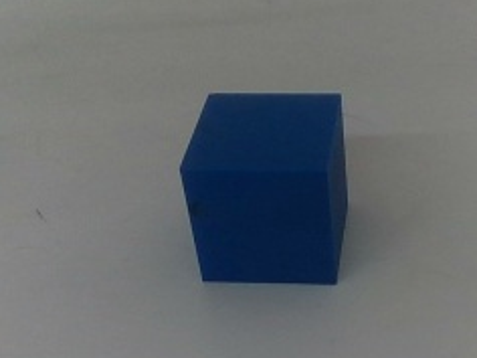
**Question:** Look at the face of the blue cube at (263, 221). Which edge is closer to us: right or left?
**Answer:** The right edge.

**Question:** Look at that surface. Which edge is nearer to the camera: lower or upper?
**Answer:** The upper edge.

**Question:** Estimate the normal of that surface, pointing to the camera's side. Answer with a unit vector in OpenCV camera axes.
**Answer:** [-0.16, 0.56, -0.81]

